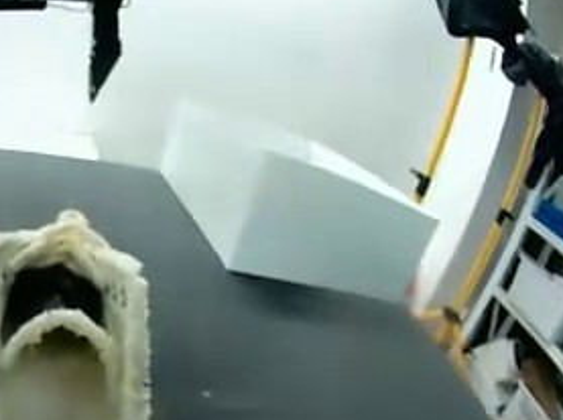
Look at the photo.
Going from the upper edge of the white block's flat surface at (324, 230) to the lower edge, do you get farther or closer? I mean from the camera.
farther

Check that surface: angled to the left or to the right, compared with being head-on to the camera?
right

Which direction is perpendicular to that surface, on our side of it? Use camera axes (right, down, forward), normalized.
x=0.41, y=0.39, z=-0.82

